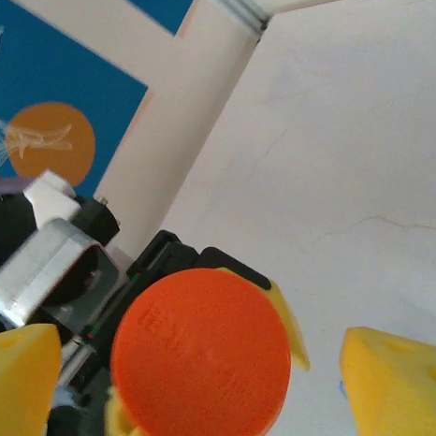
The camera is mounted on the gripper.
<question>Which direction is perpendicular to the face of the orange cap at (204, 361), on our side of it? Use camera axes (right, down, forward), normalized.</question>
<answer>x=-0.03, y=-0.43, z=-0.90</answer>
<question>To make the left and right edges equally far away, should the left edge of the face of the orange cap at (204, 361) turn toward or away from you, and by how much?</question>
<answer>Turn it toward me by 4°</answer>
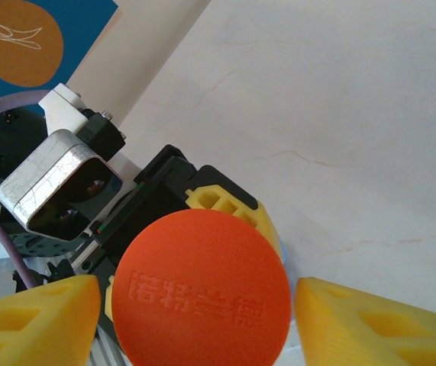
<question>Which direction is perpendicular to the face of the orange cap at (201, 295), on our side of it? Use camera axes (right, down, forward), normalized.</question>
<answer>x=0.05, y=-0.27, z=-0.96</answer>
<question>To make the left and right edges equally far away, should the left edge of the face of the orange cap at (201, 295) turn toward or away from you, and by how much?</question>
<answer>0°</answer>
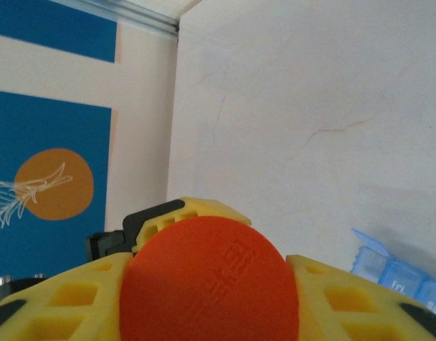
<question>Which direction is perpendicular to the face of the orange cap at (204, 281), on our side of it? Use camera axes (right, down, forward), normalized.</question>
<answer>x=0.04, y=-0.49, z=-0.87</answer>
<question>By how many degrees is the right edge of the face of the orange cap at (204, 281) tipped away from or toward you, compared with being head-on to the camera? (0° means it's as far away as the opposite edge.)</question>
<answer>0°</answer>
